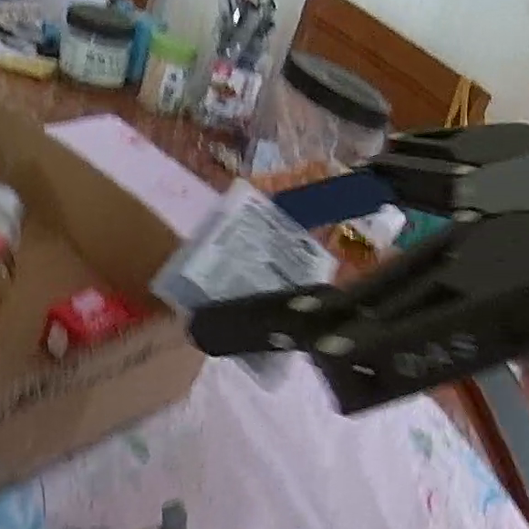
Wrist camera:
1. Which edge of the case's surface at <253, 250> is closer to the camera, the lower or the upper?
Lower.
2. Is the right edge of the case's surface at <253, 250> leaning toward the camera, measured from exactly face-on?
Nope.
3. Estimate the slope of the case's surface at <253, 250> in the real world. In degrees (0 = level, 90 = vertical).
10°.
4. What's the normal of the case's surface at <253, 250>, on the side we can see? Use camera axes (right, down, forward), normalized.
[0.50, -0.66, -0.57]
